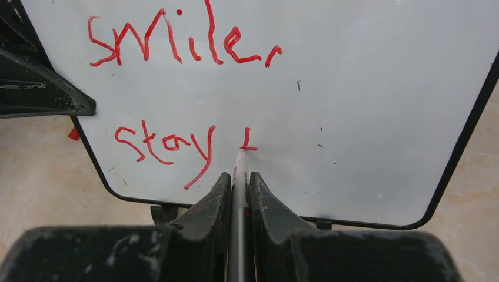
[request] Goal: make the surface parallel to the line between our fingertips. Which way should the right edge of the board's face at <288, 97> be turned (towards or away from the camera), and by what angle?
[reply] Turn it away from the camera by 11 deg
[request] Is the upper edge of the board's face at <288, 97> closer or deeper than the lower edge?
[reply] Closer
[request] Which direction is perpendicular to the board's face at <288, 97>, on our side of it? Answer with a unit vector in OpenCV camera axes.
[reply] (-0.19, 0.53, -0.82)
